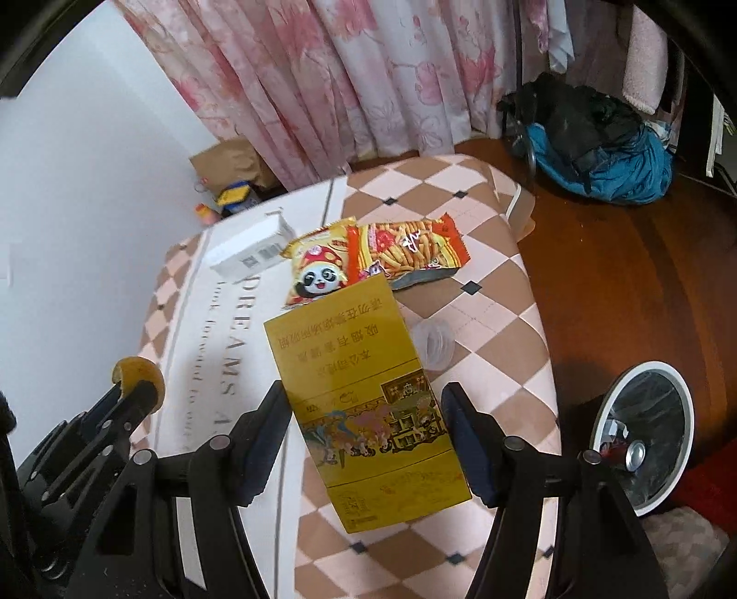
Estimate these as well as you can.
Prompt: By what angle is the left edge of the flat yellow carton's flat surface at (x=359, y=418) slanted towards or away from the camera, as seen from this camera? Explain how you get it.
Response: Normal (right, down, forward): (-0.11, -0.29, -0.95)
Result: Away from the camera by 8 degrees.

